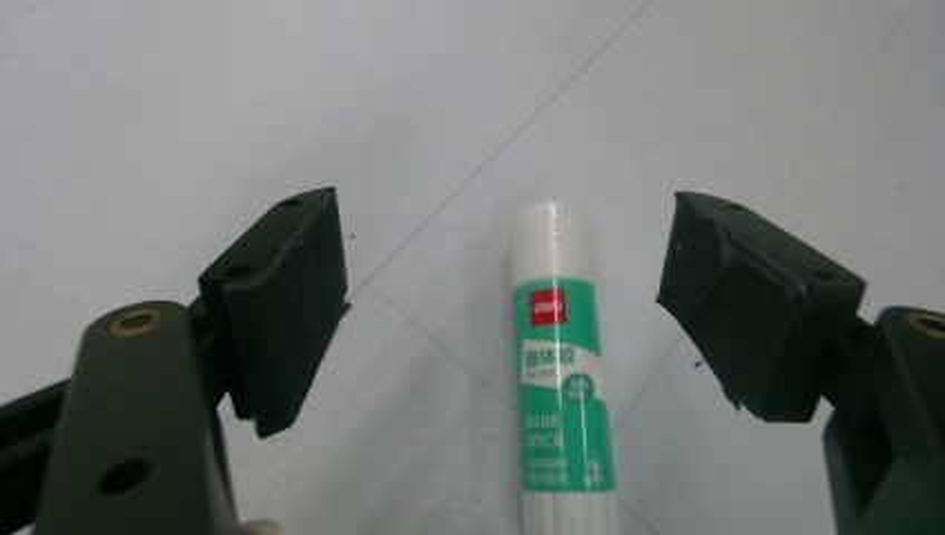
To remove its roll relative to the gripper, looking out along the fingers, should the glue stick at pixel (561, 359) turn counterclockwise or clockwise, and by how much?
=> 0°
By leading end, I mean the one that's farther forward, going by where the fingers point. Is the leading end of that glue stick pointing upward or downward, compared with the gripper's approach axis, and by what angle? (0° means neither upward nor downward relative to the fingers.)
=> Upward by 51°
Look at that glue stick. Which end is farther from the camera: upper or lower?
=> The upper end
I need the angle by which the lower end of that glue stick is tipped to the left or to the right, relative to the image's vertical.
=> To the right by 4°
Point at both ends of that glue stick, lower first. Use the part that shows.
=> (572, 534) and (551, 204)
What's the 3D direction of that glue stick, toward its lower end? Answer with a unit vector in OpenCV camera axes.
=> [0.00, 0.93, -0.36]
